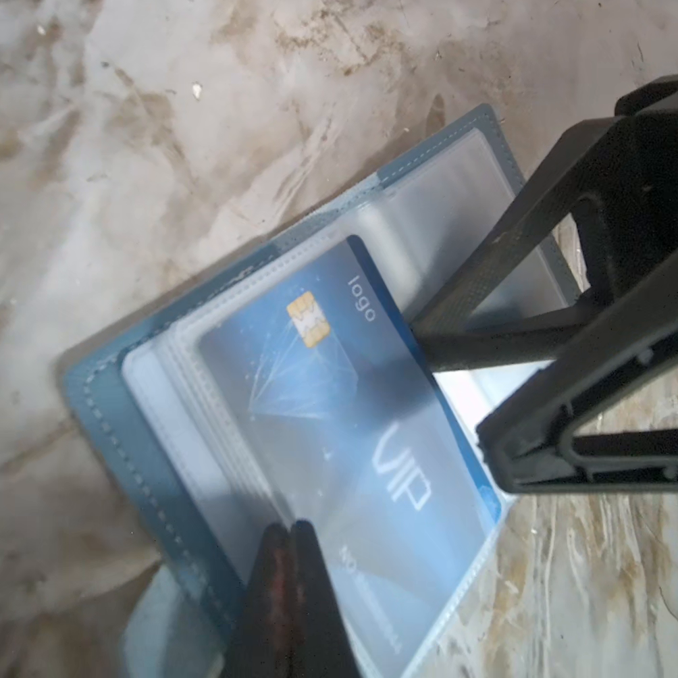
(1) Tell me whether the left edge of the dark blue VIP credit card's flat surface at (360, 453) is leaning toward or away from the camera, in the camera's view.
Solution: toward the camera
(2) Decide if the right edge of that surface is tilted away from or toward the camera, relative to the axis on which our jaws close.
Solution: away from the camera
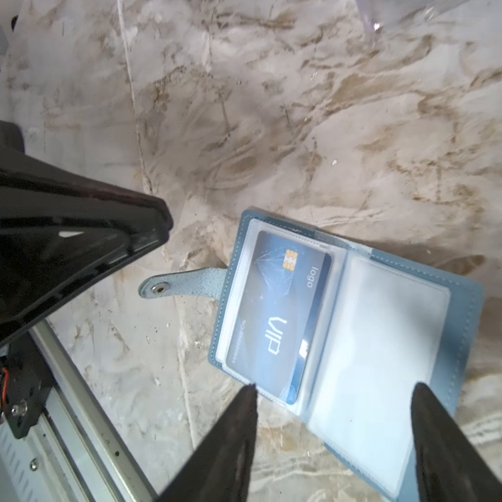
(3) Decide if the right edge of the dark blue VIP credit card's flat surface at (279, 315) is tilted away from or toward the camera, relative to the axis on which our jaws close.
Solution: toward the camera
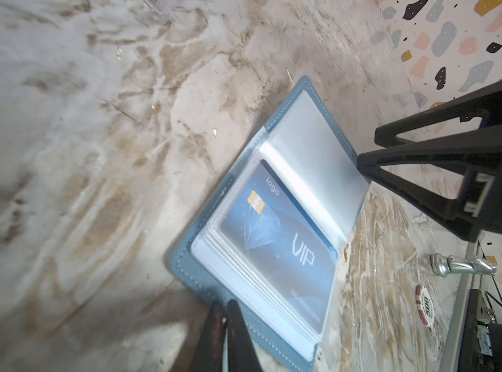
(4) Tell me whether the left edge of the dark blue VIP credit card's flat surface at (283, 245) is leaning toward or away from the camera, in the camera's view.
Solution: toward the camera
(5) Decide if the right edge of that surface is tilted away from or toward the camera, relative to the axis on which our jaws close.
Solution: away from the camera
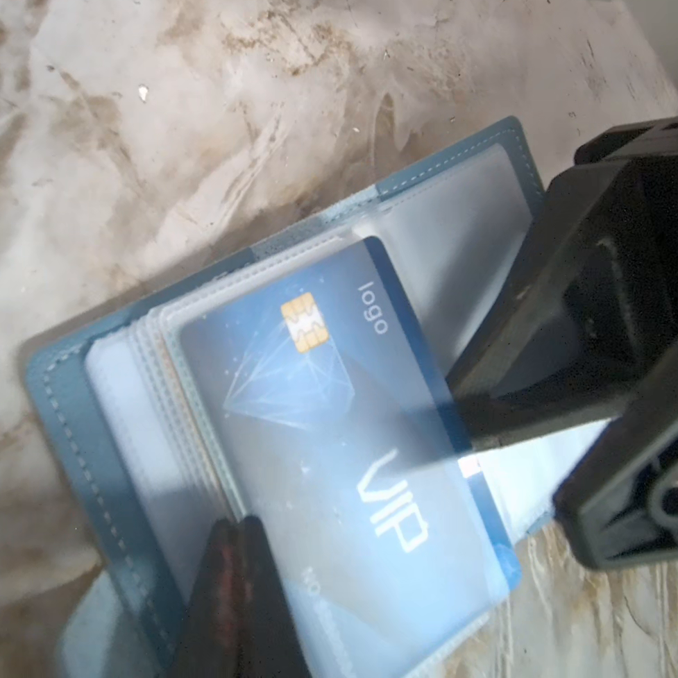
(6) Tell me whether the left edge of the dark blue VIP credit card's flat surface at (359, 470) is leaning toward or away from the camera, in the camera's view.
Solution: toward the camera
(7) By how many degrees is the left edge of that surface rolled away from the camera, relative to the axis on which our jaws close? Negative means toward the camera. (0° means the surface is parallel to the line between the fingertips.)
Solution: -14
